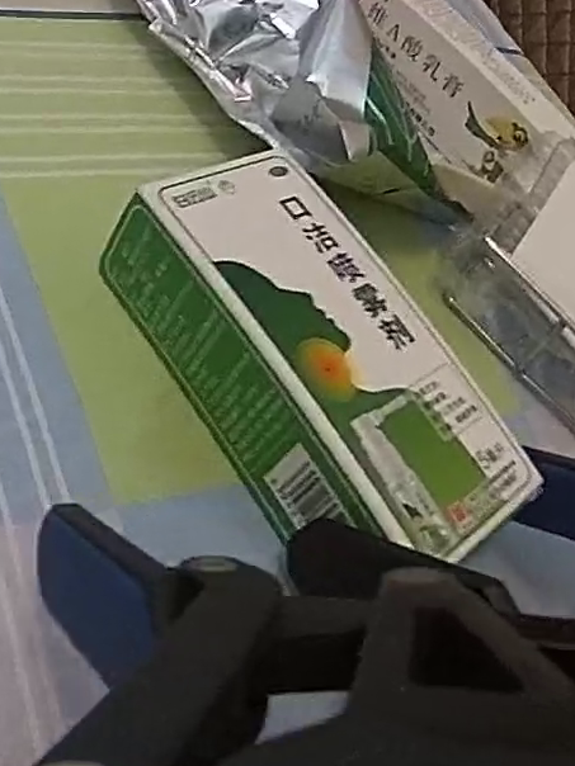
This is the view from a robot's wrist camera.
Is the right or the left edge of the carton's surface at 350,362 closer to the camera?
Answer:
left
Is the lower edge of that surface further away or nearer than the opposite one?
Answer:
nearer
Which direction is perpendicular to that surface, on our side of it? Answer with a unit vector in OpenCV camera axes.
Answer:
x=0.46, y=-0.54, z=-0.70
